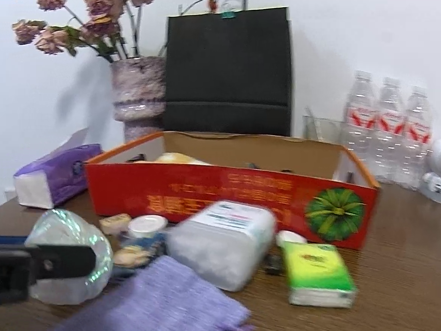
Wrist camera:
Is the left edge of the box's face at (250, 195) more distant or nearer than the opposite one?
More distant
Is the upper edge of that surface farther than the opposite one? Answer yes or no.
No
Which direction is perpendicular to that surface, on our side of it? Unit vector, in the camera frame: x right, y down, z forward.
[-0.25, 0.30, -0.92]
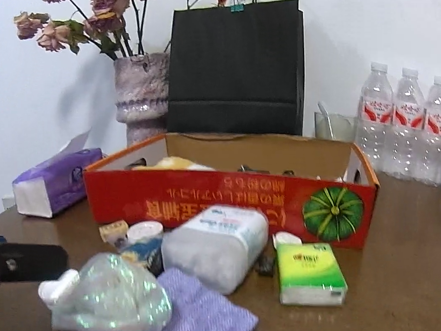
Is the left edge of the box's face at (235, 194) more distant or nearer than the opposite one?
More distant
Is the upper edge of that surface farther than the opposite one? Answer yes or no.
No
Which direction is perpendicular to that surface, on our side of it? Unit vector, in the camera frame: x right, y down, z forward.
[-0.29, 0.30, -0.91]
